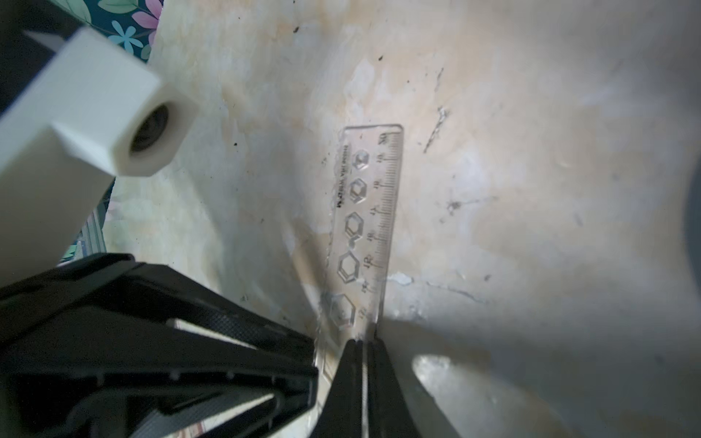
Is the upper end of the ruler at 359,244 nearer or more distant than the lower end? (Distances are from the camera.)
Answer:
Nearer
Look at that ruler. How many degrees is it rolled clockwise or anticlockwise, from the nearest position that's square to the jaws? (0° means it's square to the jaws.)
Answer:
Clockwise by 10°
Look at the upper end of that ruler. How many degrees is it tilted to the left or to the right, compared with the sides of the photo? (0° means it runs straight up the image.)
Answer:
Right by 9°
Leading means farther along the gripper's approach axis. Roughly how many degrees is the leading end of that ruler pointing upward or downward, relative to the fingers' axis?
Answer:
Up by 66°
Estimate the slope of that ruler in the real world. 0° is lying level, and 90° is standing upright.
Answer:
0°
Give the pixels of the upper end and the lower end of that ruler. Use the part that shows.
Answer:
378,121 and 338,383
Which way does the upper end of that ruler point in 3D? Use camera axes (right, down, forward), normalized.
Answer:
x=0.16, y=-0.98, z=-0.07
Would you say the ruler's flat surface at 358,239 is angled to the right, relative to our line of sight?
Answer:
No
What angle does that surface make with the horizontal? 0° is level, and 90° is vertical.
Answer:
0°
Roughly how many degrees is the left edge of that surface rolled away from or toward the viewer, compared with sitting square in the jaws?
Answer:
Away by 32°
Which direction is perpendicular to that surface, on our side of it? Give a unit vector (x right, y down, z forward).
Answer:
x=-0.57, y=-0.03, z=-0.82
